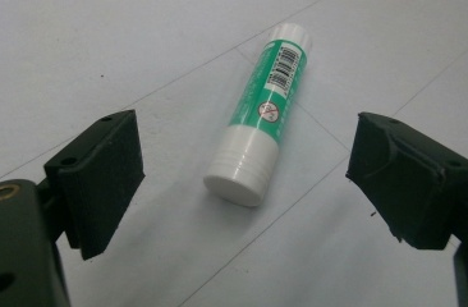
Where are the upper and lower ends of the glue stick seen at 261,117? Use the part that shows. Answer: 295,24 and 230,201
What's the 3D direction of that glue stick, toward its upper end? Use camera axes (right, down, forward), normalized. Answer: x=0.34, y=-0.85, z=0.40
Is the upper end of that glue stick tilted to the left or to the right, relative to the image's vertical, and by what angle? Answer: 20 degrees right.
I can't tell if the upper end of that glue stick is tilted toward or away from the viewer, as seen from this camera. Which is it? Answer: Away.
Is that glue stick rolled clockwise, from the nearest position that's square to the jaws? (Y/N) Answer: Y
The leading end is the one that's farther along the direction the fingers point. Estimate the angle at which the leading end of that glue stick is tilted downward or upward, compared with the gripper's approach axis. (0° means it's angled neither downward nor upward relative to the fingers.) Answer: 48 degrees up.
